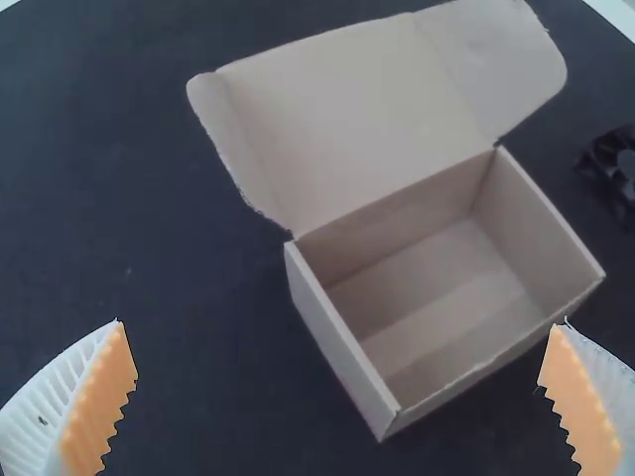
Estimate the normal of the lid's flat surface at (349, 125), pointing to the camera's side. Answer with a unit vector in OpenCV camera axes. [0.19, -0.20, -0.96]
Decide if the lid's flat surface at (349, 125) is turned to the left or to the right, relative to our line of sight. to the right
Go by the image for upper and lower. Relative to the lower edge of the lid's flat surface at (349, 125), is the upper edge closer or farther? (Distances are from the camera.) farther
